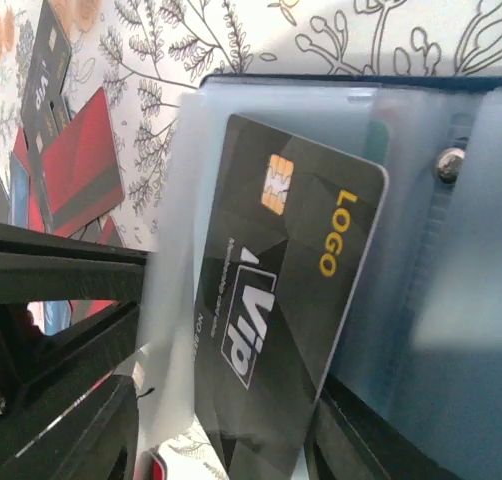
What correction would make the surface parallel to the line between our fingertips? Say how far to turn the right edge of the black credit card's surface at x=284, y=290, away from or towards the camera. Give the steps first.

Normal (right, down, forward): (-0.76, 0.05, -0.65)
Line between the fingertips: (1.00, -0.01, 0.04)
Result: turn it 52° away from the camera

